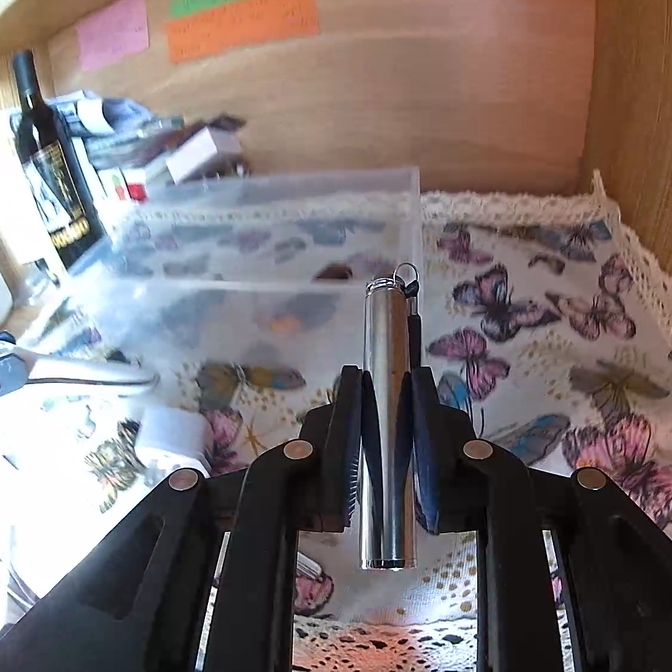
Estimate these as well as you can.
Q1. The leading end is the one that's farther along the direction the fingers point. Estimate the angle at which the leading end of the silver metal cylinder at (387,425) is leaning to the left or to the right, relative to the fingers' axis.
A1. 0°

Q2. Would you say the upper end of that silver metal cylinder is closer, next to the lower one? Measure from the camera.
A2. no

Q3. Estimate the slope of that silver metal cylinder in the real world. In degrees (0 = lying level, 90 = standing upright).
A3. 11°

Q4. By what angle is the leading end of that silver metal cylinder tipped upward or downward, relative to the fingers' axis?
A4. 36° up

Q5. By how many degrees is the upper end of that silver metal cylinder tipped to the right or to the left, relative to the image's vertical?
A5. 0°

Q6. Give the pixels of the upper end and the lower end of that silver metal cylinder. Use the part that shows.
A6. (385,277) and (388,569)

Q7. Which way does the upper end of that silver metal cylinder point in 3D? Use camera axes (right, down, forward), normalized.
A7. (0.07, -0.84, 0.53)

